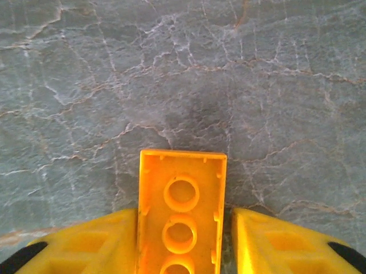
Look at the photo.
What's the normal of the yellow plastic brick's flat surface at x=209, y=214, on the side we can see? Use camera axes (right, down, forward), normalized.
(-0.07, 0.03, -1.00)
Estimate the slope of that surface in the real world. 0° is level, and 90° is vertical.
0 deg
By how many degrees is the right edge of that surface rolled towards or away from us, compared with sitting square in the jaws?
towards us by 4 deg
